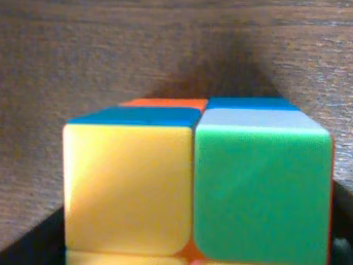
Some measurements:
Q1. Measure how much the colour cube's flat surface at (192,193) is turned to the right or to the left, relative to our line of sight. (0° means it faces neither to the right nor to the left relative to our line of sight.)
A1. 6° to the left

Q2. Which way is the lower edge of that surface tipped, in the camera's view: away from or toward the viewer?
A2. away from the viewer

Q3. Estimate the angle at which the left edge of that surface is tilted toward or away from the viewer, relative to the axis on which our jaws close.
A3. 3° away from the viewer

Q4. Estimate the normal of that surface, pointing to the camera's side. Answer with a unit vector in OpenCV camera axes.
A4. x=-0.14, y=0.20, z=-0.97

